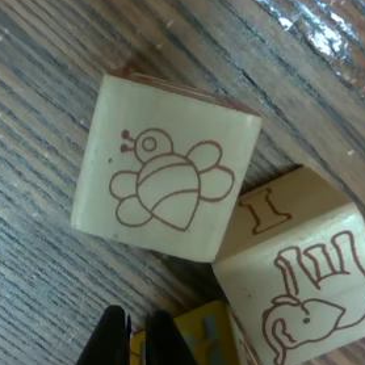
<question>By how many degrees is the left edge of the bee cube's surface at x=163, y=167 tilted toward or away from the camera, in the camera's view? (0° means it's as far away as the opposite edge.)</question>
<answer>1° toward the camera</answer>
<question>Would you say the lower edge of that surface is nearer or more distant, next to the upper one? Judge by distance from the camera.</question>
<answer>more distant</answer>
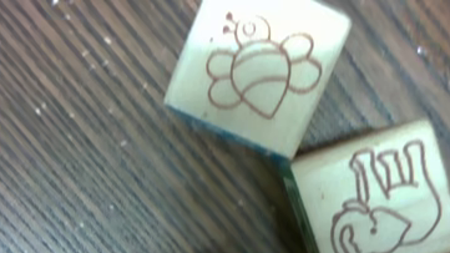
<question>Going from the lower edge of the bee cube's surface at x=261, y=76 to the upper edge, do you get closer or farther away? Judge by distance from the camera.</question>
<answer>farther away</answer>
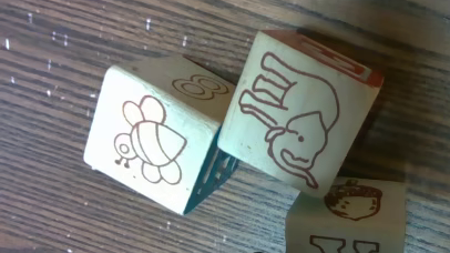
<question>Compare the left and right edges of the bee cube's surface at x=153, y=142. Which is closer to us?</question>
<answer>the right edge</answer>
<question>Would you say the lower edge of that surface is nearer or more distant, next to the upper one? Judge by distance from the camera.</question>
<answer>more distant</answer>
